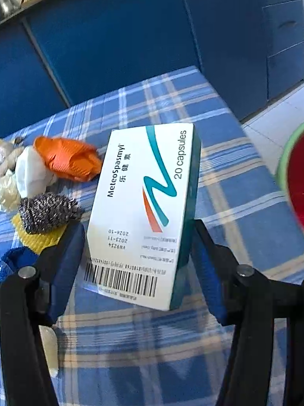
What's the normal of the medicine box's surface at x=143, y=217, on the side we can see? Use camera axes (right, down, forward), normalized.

x=-0.35, y=-0.25, z=-0.90

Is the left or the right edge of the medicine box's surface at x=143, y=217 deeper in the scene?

left

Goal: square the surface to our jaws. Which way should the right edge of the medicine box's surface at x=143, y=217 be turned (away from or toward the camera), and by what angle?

turn it 24 degrees away from the camera

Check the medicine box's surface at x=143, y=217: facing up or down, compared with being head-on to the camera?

up

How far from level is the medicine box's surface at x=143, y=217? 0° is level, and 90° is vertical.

20 degrees

